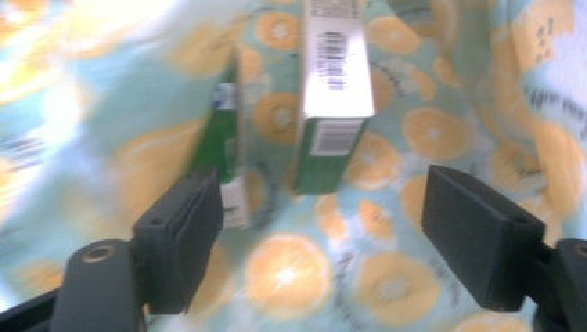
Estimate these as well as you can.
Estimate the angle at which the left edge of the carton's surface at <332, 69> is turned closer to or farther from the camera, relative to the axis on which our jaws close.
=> 3 deg closer
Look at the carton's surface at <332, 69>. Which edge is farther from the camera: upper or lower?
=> upper
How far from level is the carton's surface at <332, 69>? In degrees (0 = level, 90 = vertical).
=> 2 deg
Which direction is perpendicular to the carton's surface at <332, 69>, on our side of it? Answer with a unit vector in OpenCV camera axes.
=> x=0.06, y=-0.40, z=-0.91
